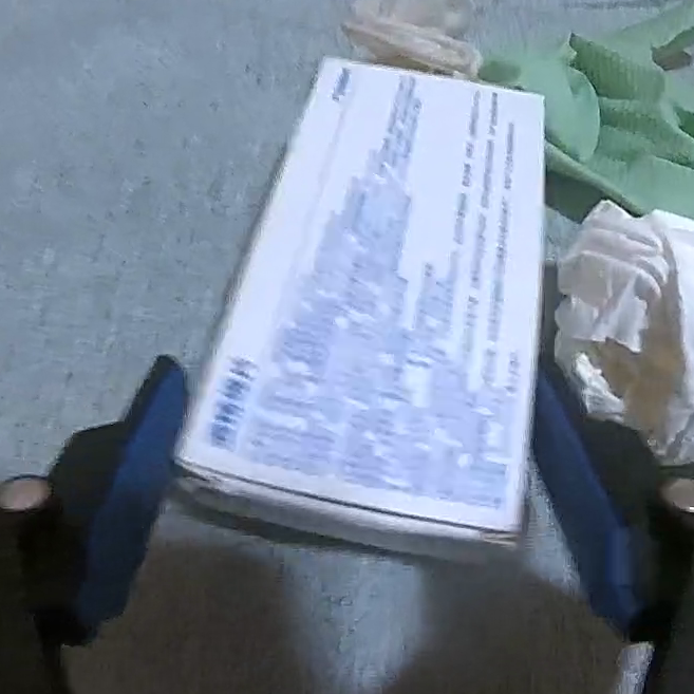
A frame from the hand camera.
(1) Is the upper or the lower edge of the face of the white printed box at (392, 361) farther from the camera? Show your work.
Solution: Normal (right, down, forward): x=0.07, y=-0.44, z=-0.90
Result: The upper edge.
